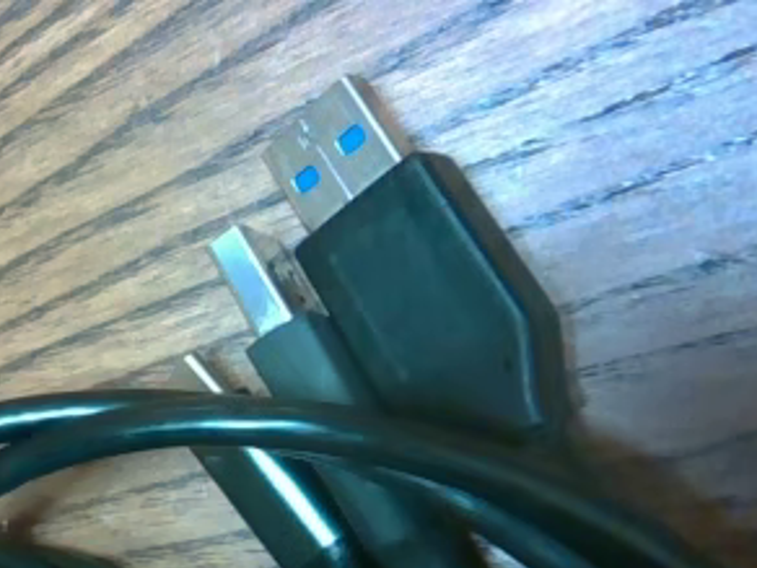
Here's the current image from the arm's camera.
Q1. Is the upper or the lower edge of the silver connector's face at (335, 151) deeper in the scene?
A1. the upper edge

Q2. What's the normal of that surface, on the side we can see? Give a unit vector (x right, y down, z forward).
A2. (-0.22, -0.16, -0.96)

